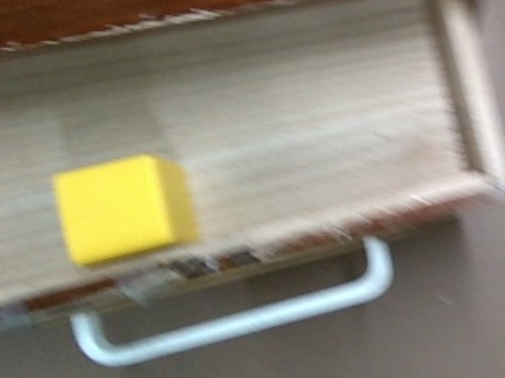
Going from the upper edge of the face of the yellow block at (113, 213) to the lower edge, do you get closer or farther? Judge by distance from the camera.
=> Closer.
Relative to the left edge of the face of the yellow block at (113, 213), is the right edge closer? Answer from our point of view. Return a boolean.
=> True
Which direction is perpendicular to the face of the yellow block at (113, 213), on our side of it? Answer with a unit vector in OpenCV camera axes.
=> (-0.25, -0.19, -0.95)
